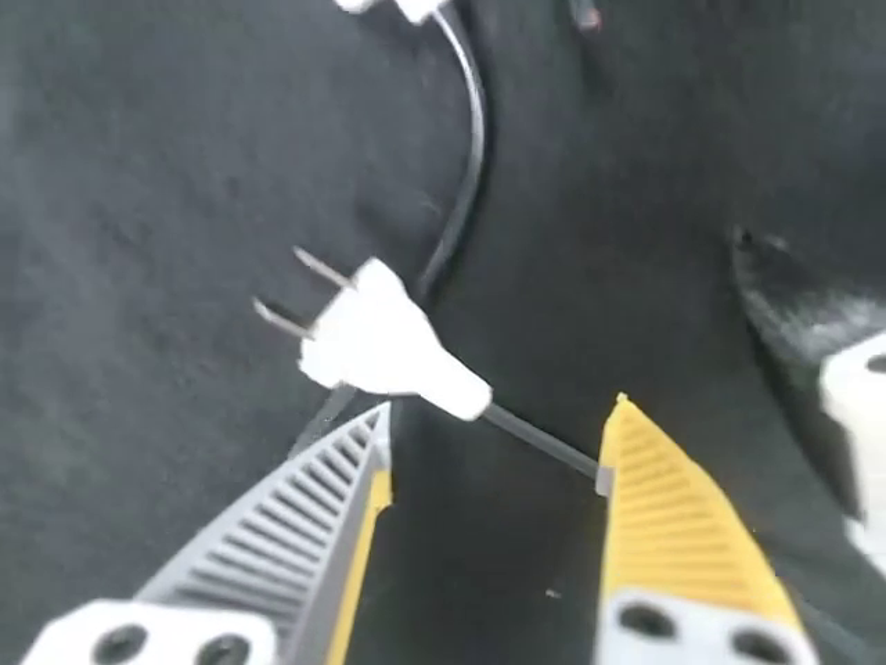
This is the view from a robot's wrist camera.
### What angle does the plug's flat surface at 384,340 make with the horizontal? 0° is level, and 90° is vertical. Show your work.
Normal (right, down, forward): x=0.12, y=0.19, z=-0.97
Up: x=0.18, y=0.26, z=-0.95
Result: 5°

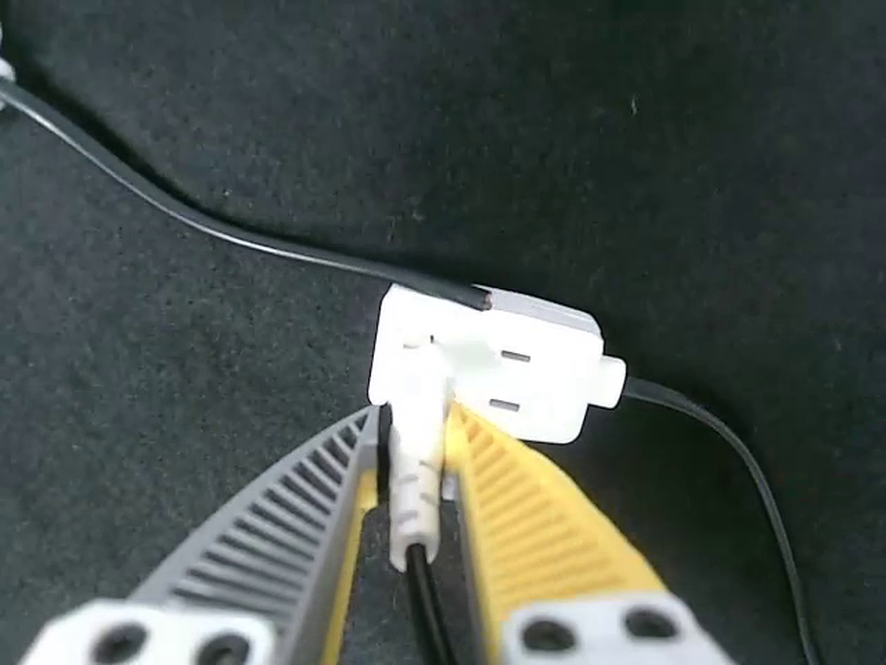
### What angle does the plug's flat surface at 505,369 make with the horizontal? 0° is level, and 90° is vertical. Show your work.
Normal (right, down, forward): x=-0.02, y=0.27, z=-0.96
Up: x=0.04, y=0.23, z=-0.97
Result: 3°

